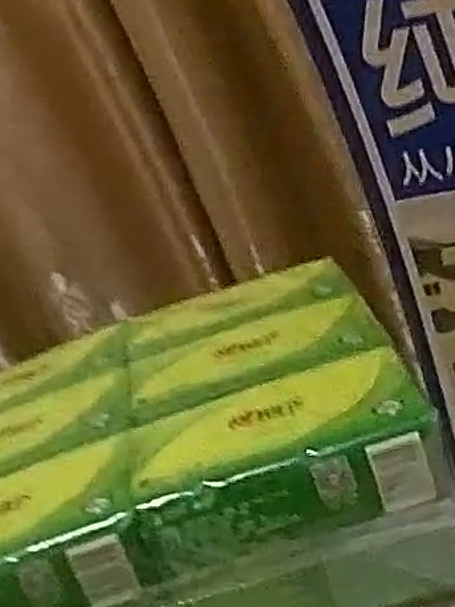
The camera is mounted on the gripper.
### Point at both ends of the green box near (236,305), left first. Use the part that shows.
(125,344) and (347,270)

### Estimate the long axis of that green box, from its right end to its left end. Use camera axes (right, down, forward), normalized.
[-0.94, 0.34, -0.03]

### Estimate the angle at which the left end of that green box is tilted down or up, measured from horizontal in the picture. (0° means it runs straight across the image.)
down by 18 degrees

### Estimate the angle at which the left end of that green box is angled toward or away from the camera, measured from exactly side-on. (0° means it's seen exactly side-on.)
toward by 2 degrees

